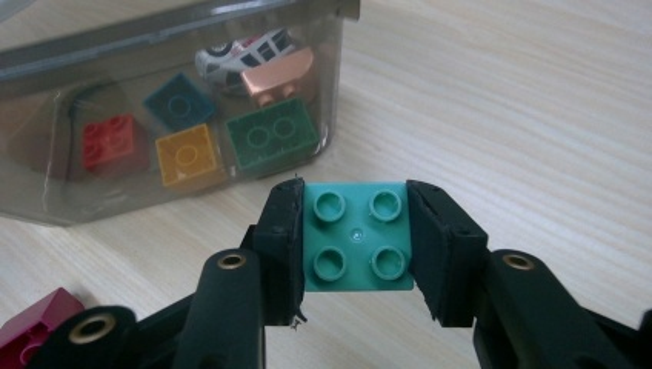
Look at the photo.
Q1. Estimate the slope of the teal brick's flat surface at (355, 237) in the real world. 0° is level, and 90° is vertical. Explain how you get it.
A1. Normal (right, down, forward): (0.01, -0.29, -0.96)
Up: (-0.07, -0.41, -0.91)
Result: 9°.

